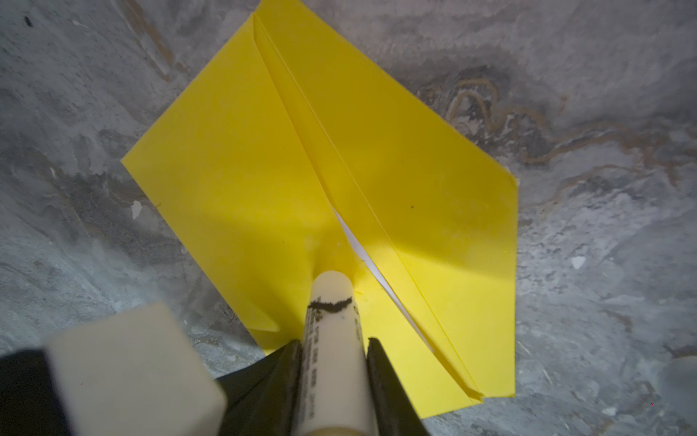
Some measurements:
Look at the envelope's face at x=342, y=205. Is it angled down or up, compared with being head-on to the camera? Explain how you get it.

Normal (right, down, forward): (-0.12, 0.31, -0.94)
Result: down

